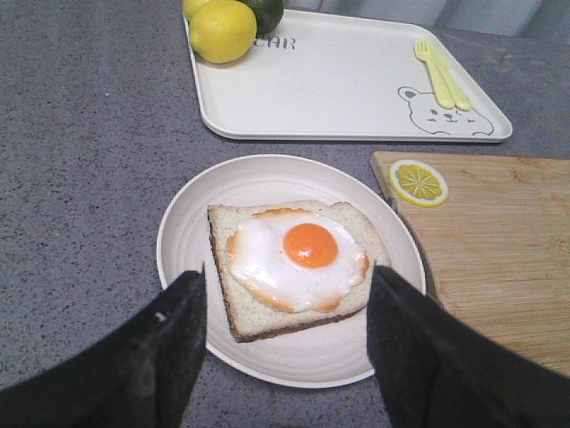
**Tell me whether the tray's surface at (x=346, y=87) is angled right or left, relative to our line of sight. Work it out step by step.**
Normal (right, down, forward): [0.22, -0.63, -0.75]
Result: Right.

